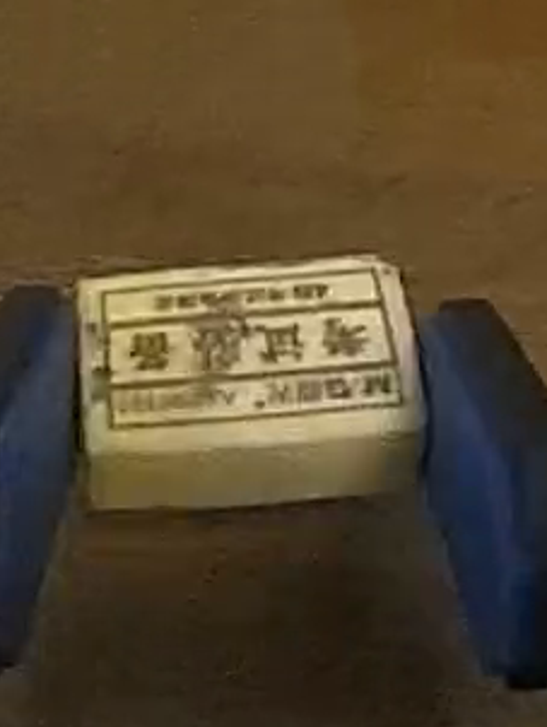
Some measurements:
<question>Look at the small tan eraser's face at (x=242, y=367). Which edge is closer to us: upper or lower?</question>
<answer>the lower edge</answer>
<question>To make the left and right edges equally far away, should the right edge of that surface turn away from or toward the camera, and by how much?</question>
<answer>0°</answer>
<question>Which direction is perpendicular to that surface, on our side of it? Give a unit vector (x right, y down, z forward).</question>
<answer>x=0.01, y=-0.65, z=-0.76</answer>
